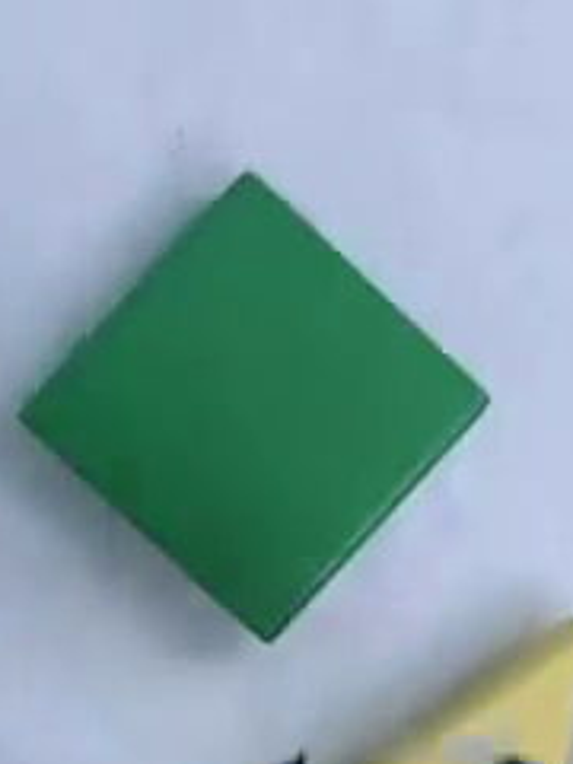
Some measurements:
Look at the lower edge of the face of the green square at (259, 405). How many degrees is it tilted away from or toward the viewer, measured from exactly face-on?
Toward by 1 degree.

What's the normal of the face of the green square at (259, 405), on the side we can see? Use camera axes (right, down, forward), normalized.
(0.01, -0.03, -1.00)

